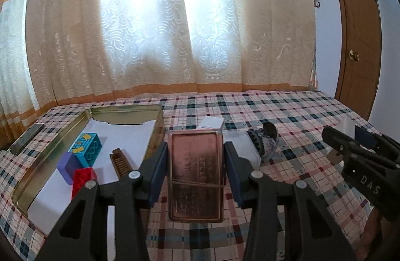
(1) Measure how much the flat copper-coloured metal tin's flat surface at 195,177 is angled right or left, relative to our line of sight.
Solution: 5° left.
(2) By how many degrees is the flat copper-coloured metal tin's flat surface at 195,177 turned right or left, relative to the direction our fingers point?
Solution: 8° left.
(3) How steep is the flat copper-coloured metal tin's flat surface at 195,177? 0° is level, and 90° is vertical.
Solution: 37°.
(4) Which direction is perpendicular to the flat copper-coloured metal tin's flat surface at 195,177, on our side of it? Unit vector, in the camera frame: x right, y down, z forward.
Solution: (-0.06, -0.31, -0.95)
